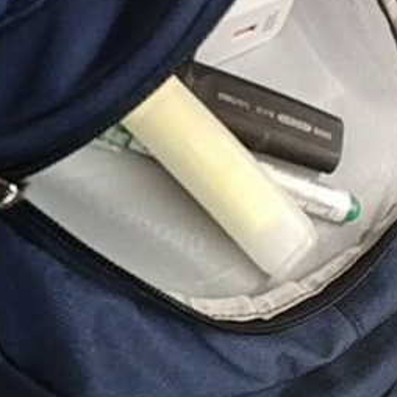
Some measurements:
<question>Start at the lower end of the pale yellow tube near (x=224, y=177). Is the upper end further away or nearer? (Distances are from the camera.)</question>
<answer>nearer</answer>
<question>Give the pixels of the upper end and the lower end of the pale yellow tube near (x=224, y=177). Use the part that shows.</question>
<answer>(x=144, y=96) and (x=301, y=261)</answer>
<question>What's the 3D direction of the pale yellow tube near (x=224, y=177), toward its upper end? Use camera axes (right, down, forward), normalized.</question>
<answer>(-0.69, -0.71, -0.14)</answer>
